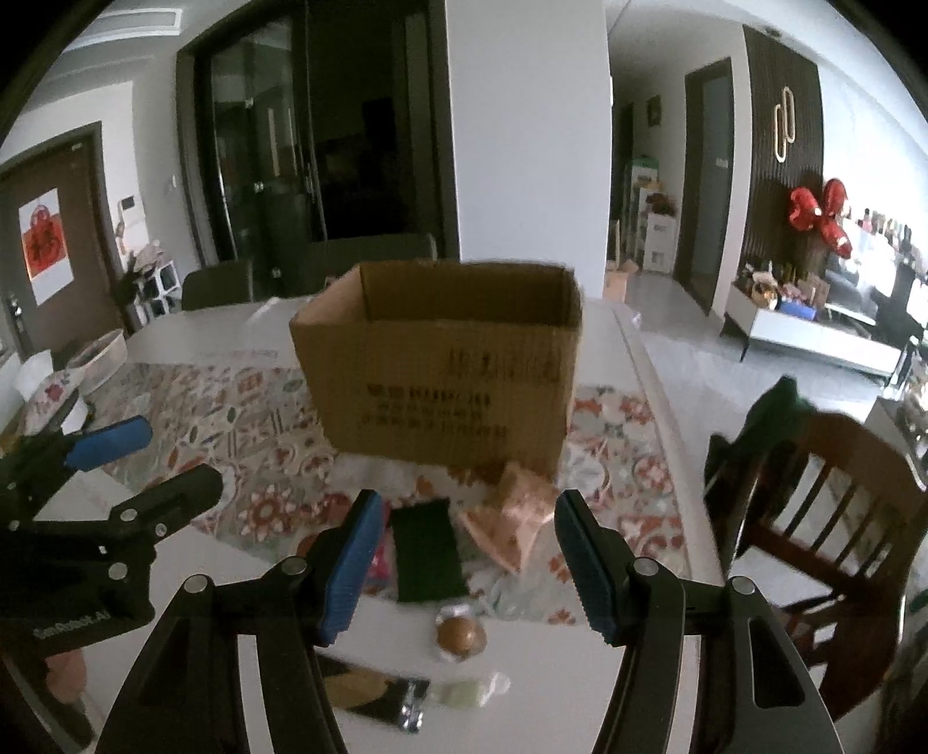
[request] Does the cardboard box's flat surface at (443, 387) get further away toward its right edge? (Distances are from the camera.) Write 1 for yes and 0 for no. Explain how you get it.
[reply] Normal (right, down, forward): x=-0.21, y=0.58, z=-0.78
Result: 0
